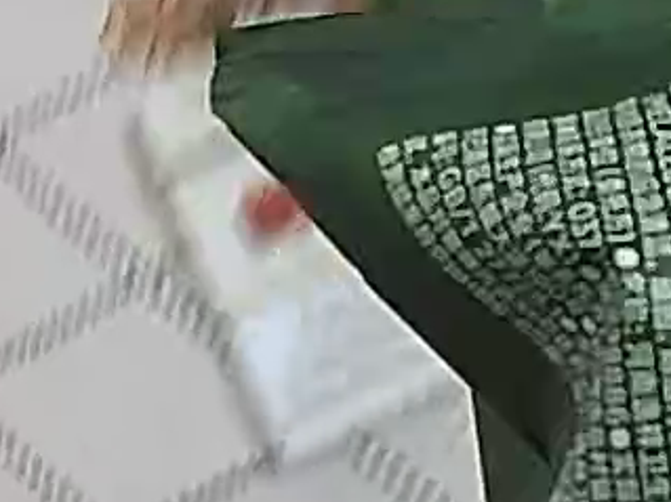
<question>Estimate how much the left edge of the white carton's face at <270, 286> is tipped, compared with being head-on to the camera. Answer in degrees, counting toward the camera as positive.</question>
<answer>-10</answer>
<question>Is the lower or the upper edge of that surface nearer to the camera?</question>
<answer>the lower edge</answer>
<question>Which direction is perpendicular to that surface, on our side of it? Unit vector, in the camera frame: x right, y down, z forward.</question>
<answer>[-0.13, -0.24, -0.96]</answer>
